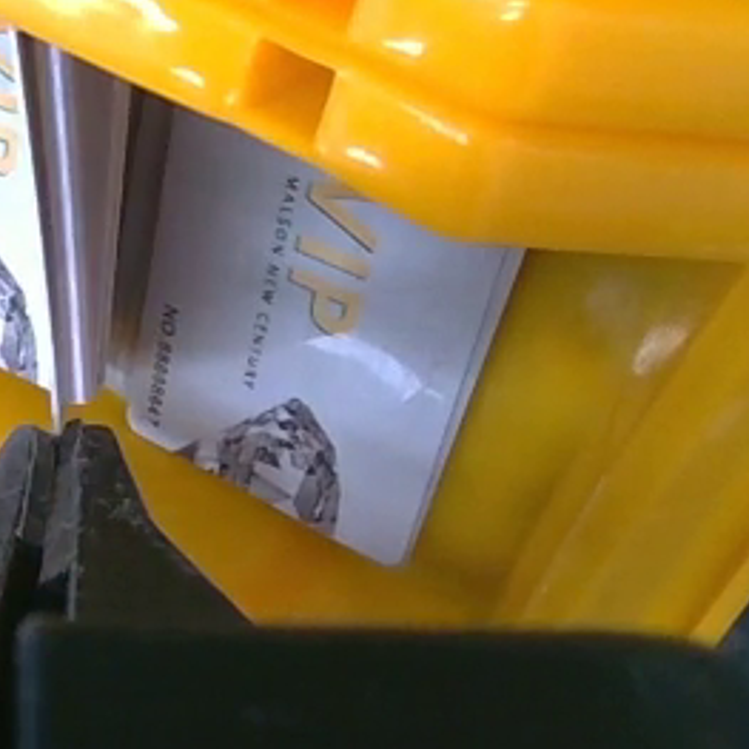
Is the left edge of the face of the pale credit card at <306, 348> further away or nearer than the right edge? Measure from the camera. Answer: Further away
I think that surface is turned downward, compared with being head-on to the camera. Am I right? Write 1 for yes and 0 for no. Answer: 1
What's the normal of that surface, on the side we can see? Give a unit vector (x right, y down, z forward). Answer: [-0.38, 0.47, -0.80]
